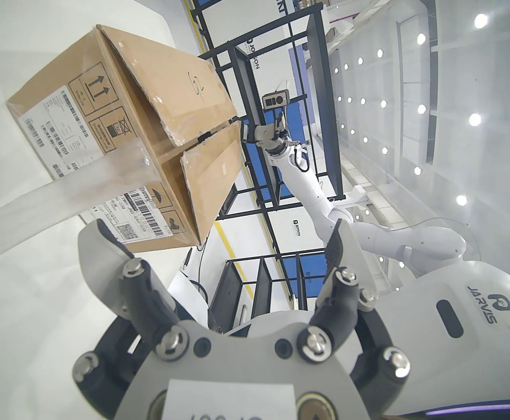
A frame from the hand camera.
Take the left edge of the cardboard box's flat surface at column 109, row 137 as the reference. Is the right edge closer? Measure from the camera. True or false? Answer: true
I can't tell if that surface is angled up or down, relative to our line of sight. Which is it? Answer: down
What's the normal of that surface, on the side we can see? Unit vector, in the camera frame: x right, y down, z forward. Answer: (-0.10, 0.51, -0.86)
